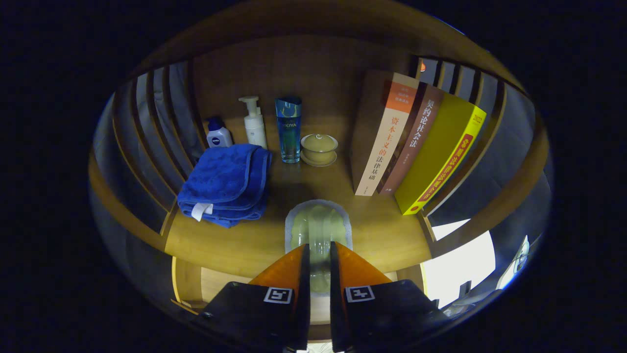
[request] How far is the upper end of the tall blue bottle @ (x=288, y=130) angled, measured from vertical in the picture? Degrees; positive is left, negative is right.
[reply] 3
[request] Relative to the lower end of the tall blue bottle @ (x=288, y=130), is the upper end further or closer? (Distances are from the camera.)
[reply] Closer.
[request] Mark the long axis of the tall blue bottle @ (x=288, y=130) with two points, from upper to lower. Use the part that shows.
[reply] (x=287, y=96) and (x=291, y=163)
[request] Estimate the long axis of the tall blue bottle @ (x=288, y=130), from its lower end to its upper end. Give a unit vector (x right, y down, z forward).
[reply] [0.04, -0.67, -0.74]
